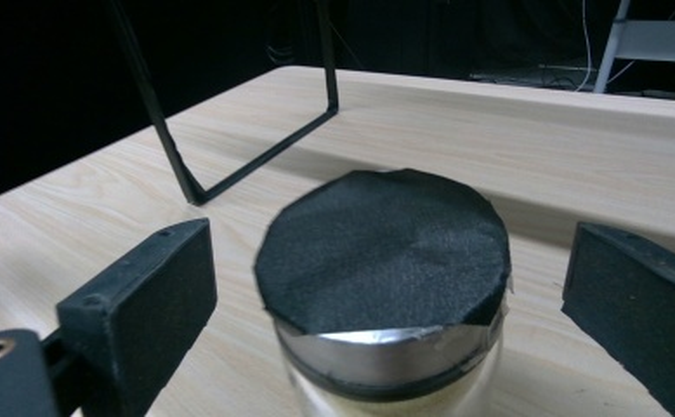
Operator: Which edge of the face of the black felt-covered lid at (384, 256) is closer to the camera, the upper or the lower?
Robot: the lower edge
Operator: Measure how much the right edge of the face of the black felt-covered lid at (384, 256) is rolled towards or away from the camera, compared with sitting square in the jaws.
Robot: 11° towards the camera
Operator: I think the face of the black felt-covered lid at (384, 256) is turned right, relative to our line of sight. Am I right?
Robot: no
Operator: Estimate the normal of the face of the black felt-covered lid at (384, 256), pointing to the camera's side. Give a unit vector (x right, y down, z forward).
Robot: x=-0.20, y=-0.75, z=-0.63
